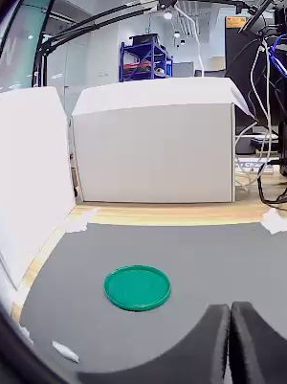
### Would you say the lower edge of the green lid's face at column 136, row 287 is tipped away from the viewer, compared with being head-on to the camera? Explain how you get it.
Normal (right, down, forward): [-0.11, -0.93, -0.35]
Result: no

